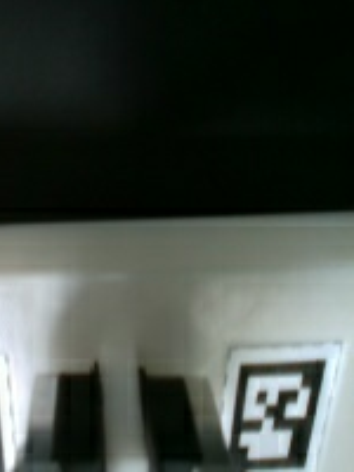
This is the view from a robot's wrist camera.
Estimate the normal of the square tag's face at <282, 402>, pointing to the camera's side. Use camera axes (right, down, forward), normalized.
x=0.21, y=0.48, z=-0.85

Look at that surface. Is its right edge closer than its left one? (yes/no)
No.

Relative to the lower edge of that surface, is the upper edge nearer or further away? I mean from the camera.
Nearer.

